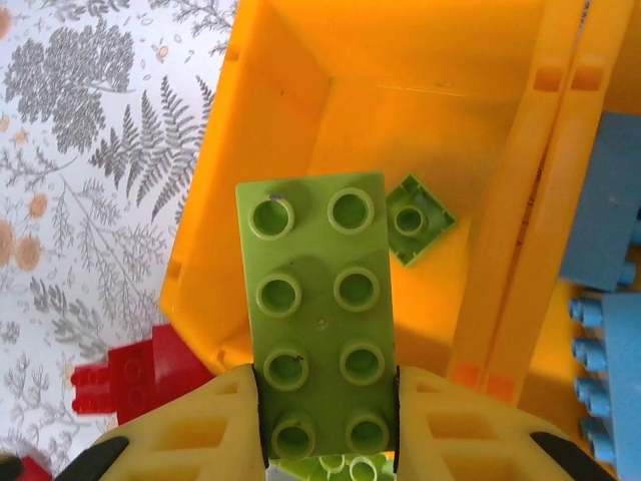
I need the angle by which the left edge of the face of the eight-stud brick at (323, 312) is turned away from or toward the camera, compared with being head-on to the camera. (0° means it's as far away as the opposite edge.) away by 2°
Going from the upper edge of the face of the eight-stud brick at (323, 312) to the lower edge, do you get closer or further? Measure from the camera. further
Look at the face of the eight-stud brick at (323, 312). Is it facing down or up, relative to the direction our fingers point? up
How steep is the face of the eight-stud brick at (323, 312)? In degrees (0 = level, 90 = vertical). 23°
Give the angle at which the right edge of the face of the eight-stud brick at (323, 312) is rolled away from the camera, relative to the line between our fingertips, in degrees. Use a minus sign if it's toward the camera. -2
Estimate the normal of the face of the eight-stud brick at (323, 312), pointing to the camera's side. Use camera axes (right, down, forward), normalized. (-0.04, 0.07, -1.00)
